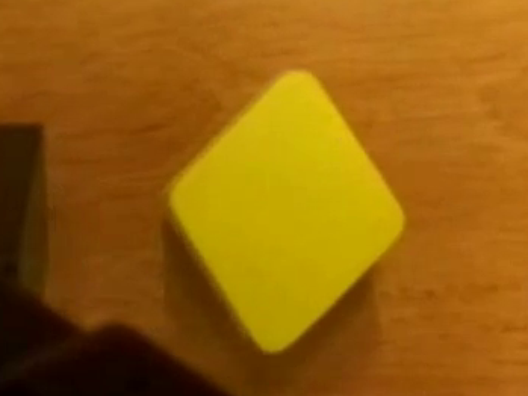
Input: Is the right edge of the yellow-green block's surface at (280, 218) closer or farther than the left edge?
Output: farther
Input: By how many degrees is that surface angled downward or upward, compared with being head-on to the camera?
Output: upward by 2 degrees
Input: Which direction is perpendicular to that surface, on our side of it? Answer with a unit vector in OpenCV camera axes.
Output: [0.13, -0.05, -0.99]
